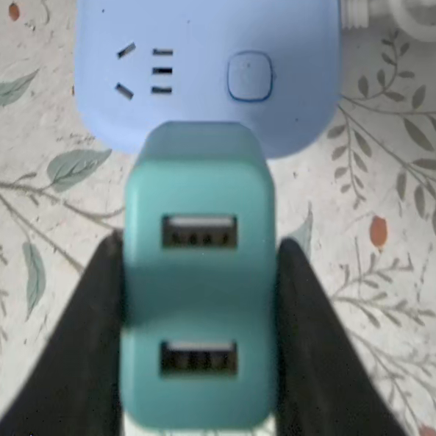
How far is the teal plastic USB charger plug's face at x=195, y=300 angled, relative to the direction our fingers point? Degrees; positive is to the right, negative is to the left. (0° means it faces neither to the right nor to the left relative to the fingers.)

-3

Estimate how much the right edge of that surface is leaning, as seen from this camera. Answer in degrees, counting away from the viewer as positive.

-3

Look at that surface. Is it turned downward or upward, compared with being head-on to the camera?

down

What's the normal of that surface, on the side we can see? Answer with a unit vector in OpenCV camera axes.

x=0.00, y=0.29, z=-0.96

